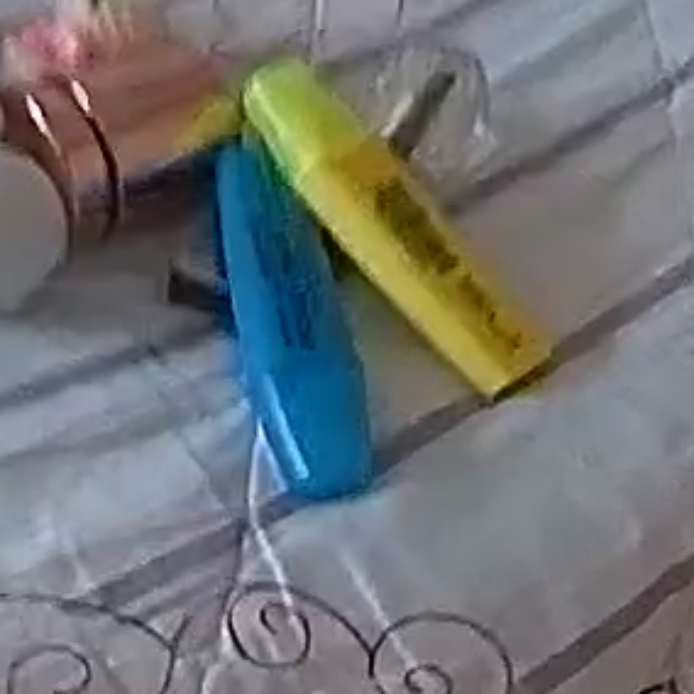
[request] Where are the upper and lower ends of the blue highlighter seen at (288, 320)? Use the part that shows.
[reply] (242, 137) and (336, 499)
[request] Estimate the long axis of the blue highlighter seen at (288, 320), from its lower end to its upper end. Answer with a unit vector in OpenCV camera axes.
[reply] x=-0.23, y=-0.85, z=0.47
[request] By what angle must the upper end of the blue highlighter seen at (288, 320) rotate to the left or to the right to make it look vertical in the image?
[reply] turn it 15 degrees right
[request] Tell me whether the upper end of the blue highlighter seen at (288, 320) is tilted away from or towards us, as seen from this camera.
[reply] away
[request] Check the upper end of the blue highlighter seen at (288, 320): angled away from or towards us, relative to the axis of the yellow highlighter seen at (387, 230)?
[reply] away
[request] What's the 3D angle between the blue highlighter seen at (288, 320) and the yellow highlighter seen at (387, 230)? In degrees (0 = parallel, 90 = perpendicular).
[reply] 28 degrees
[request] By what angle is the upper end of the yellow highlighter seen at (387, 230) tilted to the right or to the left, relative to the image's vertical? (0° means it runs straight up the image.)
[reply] 39 degrees left
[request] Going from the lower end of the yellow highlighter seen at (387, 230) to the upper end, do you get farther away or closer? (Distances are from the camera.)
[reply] farther away
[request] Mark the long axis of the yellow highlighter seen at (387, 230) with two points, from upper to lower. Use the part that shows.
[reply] (260, 67) and (518, 386)
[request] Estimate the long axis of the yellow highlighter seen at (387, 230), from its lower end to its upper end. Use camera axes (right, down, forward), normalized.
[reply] x=-0.58, y=-0.80, z=0.14
